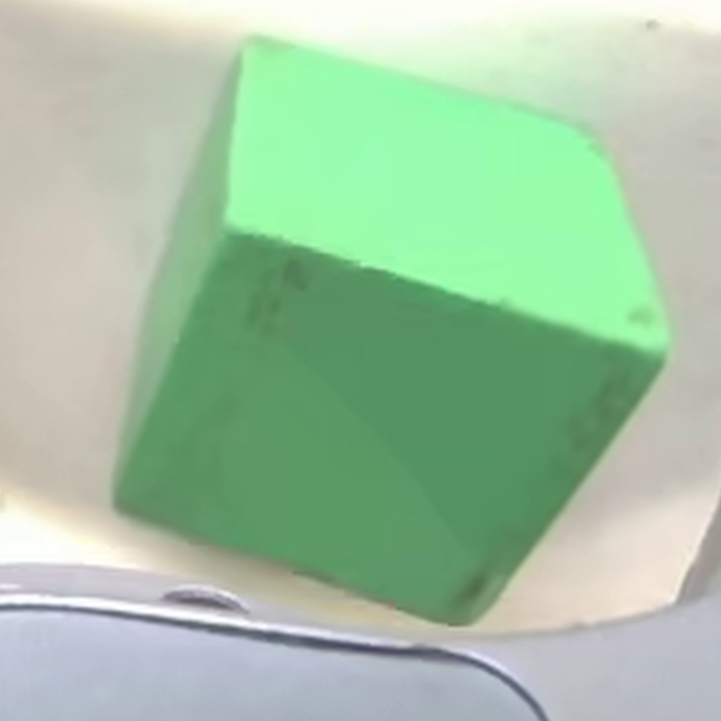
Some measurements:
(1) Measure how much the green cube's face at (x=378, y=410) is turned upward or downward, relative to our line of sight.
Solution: 39° downward.
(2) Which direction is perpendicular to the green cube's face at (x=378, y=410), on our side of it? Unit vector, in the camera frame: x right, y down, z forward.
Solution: x=0.01, y=0.59, z=-0.80
